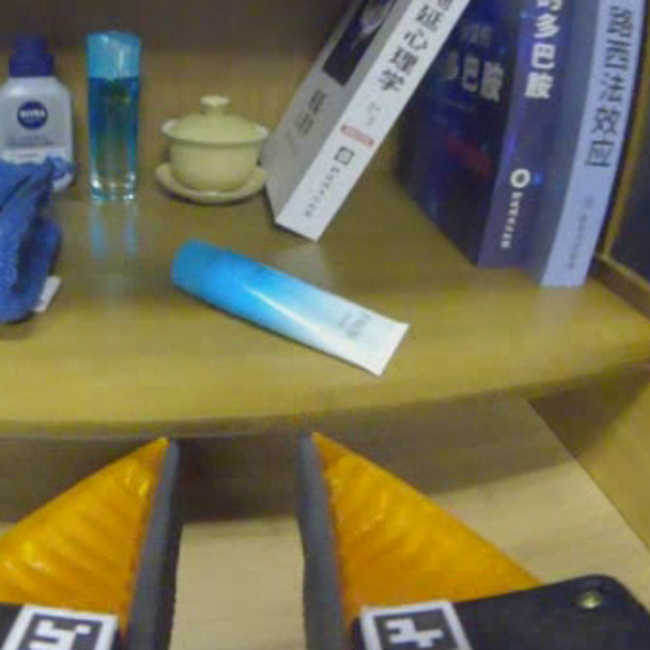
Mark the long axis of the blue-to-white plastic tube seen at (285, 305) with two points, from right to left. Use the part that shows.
(397, 352) and (174, 257)

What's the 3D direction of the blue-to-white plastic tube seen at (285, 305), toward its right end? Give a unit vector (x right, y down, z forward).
(0.89, 0.44, -0.12)

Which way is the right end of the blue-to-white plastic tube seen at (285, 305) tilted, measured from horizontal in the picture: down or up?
down

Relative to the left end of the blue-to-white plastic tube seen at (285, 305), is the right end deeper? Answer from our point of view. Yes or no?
no

